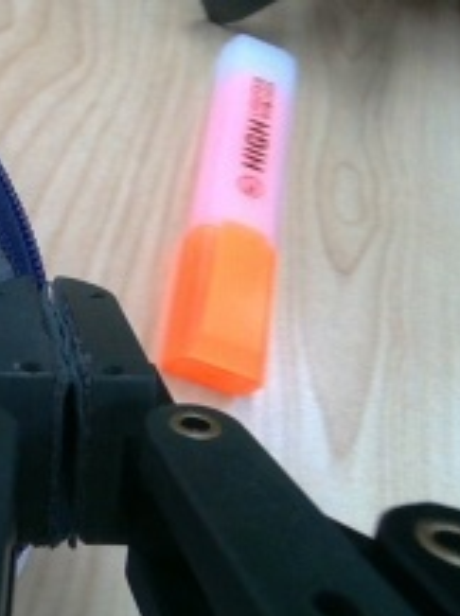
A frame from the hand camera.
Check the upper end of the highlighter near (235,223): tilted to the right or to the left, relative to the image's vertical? to the right
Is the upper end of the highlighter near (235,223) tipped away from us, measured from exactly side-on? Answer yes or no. yes
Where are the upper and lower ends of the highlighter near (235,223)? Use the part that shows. (263,34) and (209,390)
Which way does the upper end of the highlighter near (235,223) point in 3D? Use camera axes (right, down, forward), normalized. (0.11, -0.83, 0.55)
